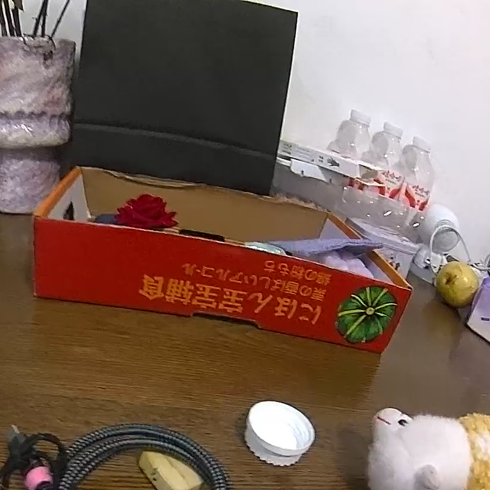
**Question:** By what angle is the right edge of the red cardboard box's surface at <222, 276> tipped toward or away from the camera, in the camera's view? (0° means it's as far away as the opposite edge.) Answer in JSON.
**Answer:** {"direction": "away", "degrees": 8}

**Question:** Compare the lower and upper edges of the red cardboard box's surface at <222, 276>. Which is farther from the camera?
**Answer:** the lower edge

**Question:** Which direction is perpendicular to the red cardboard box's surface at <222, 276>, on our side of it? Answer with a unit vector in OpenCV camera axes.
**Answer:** [0.17, 0.38, -0.91]

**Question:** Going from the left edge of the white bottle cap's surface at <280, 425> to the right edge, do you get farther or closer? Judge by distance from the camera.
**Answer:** farther

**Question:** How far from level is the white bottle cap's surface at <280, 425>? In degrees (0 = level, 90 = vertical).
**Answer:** 2 deg

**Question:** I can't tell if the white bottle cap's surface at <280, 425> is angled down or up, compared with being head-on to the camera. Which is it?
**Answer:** up

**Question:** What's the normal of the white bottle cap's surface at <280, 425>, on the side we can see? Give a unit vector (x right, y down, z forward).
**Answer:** [0.25, -0.91, -0.33]

